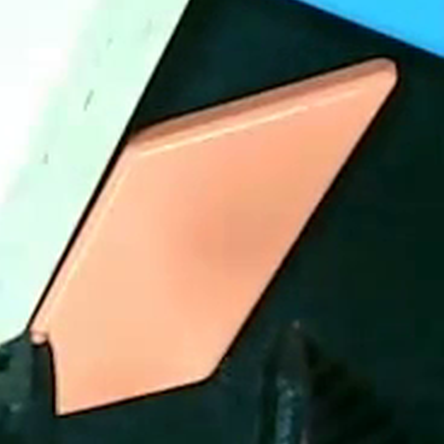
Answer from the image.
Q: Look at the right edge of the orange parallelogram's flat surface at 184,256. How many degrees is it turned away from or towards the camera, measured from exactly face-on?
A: away by 2 deg
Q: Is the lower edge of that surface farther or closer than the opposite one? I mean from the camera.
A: farther
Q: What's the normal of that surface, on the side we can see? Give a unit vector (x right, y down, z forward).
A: (0.06, 0.43, -0.90)
